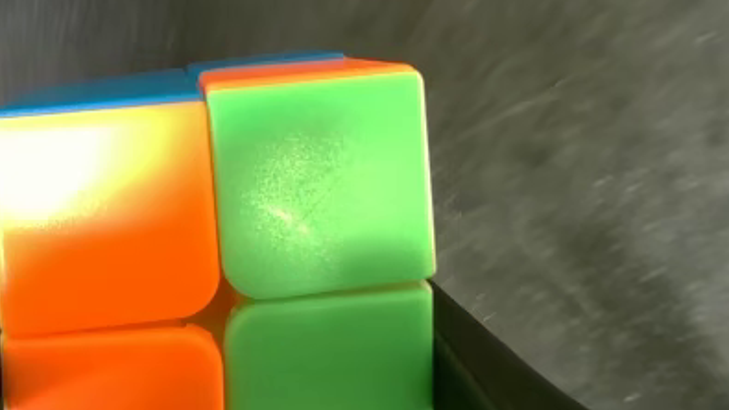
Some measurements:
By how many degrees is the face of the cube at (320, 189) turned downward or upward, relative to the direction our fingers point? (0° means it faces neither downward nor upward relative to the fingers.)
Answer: 28° up
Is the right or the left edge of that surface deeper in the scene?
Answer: Right
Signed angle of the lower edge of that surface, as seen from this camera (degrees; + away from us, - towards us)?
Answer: 10
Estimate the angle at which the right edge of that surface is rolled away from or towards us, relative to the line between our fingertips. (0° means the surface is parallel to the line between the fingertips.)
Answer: 7° away
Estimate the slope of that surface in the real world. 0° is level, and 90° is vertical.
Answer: 6°
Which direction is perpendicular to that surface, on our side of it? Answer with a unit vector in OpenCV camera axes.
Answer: [0.33, 0.20, -0.92]
